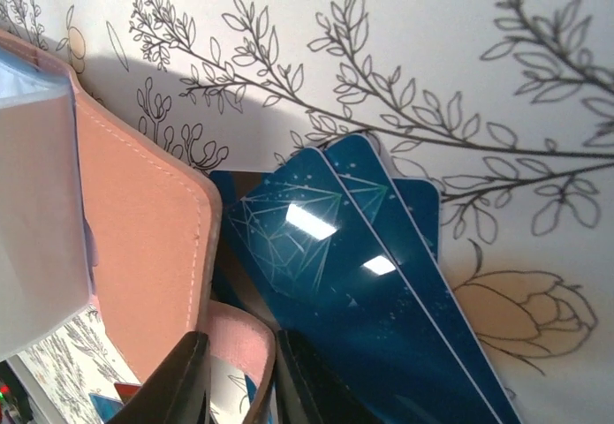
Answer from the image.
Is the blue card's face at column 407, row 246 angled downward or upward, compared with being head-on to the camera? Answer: Down.
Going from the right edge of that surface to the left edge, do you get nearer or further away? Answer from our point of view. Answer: Further away.
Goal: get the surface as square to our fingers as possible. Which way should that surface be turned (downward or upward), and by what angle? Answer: Turn it 2° down.
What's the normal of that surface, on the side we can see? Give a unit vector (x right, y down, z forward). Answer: (-0.51, 0.31, -0.81)
